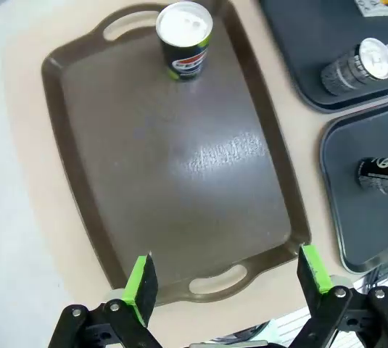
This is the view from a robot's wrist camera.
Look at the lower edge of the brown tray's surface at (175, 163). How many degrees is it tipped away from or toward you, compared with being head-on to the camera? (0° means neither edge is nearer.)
2 degrees away

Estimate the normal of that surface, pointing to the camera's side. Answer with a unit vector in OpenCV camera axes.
x=0.03, y=0.07, z=-1.00

